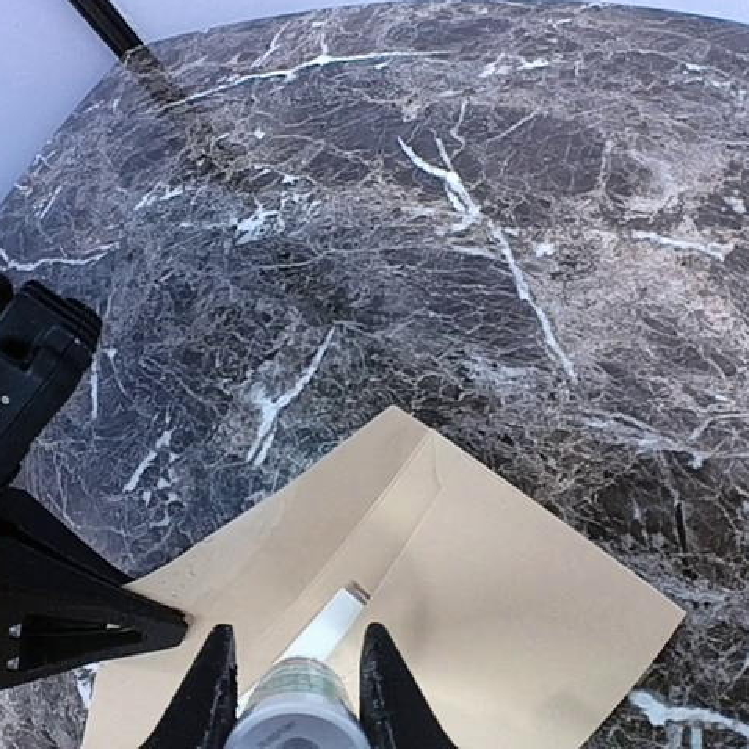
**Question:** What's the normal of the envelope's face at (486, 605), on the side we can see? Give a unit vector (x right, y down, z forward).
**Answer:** (-0.28, -0.44, -0.86)

